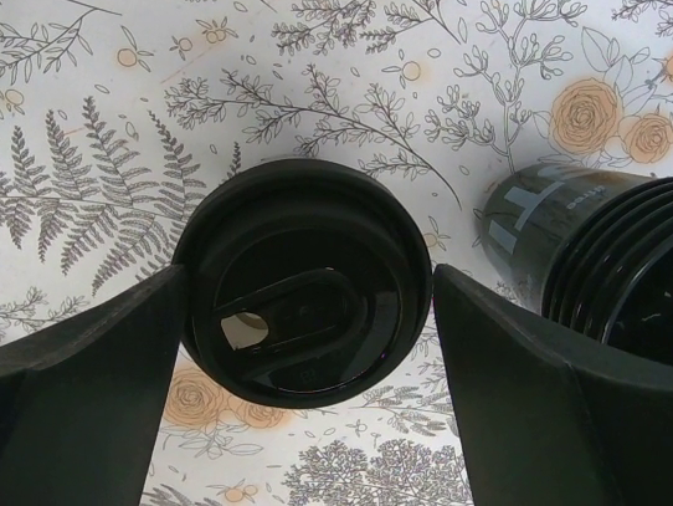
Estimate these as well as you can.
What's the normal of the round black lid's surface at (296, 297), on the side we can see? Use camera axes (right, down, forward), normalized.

x=0.15, y=0.47, z=-0.87

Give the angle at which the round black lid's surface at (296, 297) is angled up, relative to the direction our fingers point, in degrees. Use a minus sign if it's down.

27

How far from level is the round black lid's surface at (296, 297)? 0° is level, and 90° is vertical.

6 degrees

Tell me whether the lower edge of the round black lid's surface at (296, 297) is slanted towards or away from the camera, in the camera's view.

away from the camera

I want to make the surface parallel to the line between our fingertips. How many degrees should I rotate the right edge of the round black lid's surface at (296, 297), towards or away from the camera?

turn it 7 degrees towards the camera

